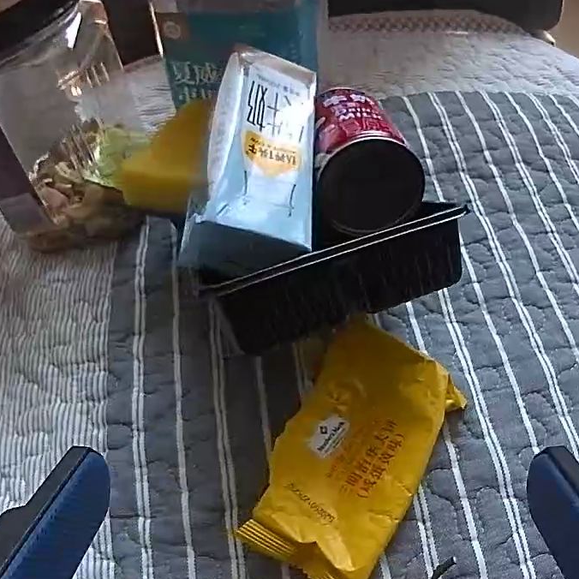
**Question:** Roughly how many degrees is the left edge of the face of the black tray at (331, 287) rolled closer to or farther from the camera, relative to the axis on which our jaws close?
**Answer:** 18° closer to the camera

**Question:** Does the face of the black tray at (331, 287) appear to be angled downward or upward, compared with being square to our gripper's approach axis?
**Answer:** downward

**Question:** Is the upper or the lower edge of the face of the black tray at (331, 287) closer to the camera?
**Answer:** the upper edge

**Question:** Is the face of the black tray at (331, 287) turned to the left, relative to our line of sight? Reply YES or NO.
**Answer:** NO

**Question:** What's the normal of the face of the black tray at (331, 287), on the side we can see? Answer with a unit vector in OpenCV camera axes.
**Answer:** x=0.26, y=0.39, z=-0.88

